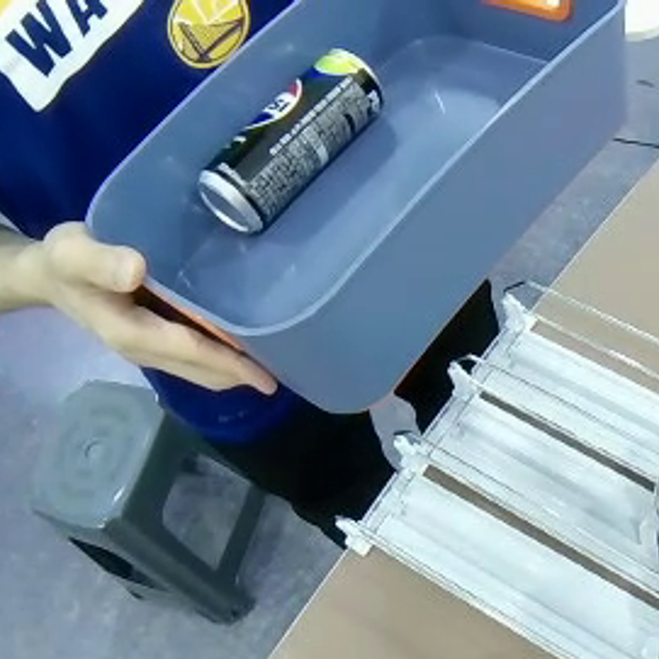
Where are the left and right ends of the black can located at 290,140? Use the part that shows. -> 216,216 and 368,66
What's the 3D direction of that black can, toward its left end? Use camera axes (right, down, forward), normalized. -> (-0.63, 0.75, -0.23)
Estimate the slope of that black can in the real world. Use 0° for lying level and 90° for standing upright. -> 0 deg
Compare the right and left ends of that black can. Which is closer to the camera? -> the left end
